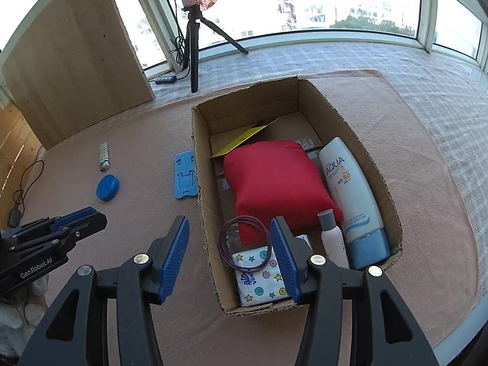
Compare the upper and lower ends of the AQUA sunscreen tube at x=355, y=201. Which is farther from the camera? Upper.
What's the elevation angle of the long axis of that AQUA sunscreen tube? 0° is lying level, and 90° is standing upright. 2 degrees.
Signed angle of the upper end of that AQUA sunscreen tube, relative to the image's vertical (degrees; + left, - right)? 20
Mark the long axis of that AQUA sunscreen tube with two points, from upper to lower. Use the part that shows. x=328, y=141 and x=374, y=264
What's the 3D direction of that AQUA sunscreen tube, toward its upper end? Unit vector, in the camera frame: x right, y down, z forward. [-0.15, -0.86, 0.49]
